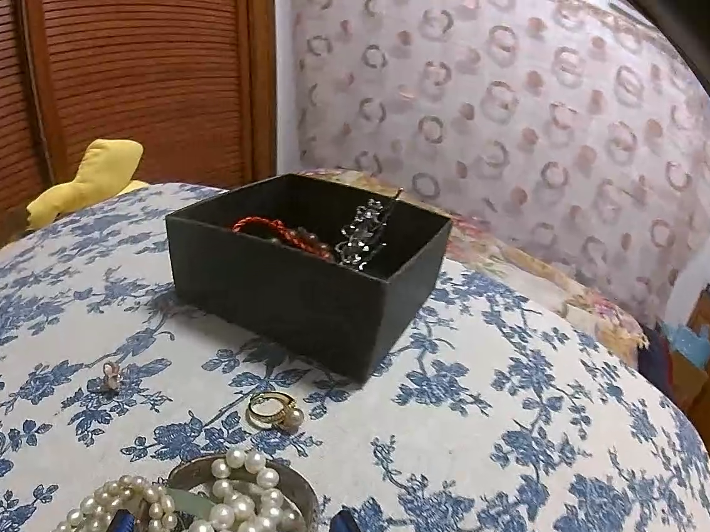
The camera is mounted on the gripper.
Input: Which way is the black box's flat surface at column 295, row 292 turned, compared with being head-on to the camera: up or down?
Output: down
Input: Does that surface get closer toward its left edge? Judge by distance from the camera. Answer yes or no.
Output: no
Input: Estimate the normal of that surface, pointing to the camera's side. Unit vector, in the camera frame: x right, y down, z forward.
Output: [-0.44, 0.35, -0.83]
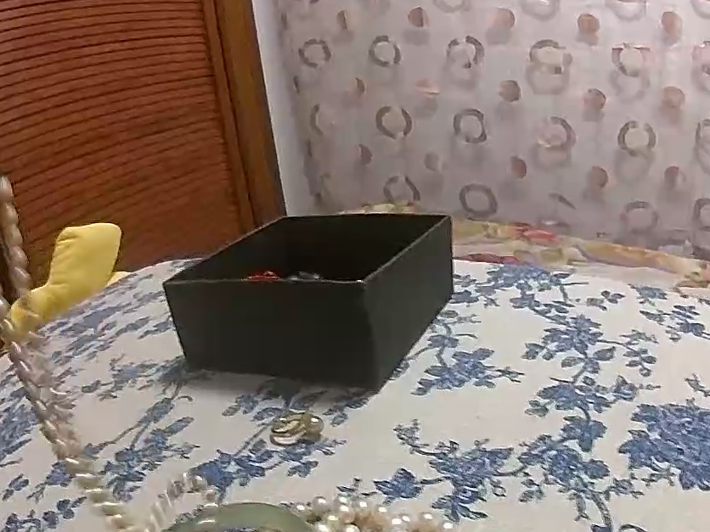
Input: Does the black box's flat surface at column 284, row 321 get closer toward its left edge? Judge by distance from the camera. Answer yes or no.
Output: no
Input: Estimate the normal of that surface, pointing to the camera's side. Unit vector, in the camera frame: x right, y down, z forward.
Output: [-0.43, 0.35, -0.83]
